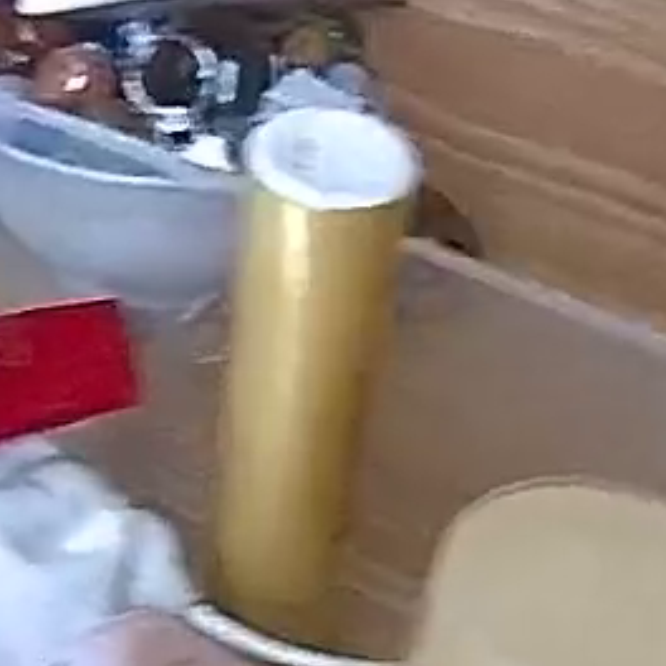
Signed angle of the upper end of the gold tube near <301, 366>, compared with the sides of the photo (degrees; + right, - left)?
8
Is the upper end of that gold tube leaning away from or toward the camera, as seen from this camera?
toward
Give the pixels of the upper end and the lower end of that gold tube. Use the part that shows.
<337, 104> and <267, 630>
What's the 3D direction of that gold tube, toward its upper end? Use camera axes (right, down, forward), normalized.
[0.13, -0.89, -0.43]
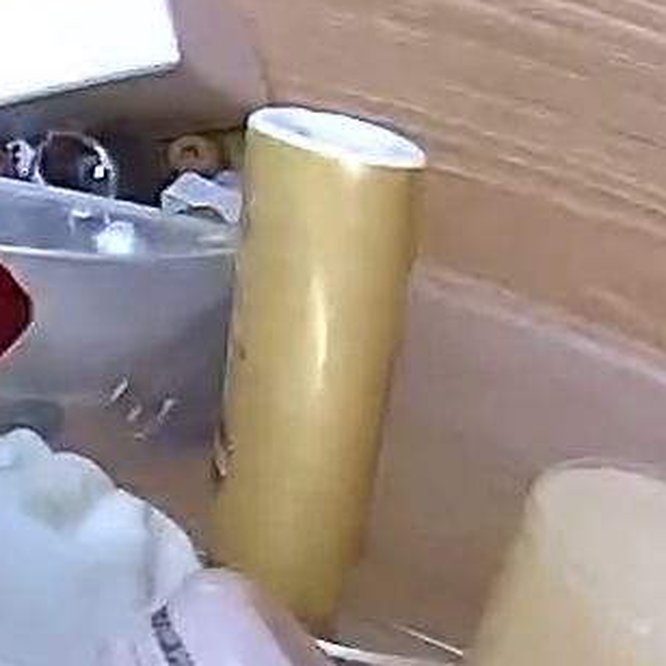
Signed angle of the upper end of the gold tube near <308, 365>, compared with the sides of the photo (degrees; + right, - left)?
7
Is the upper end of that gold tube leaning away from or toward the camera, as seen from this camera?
toward
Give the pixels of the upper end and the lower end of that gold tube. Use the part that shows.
<334, 113> and <270, 620>
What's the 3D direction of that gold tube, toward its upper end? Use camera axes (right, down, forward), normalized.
[0.16, -0.95, -0.26]
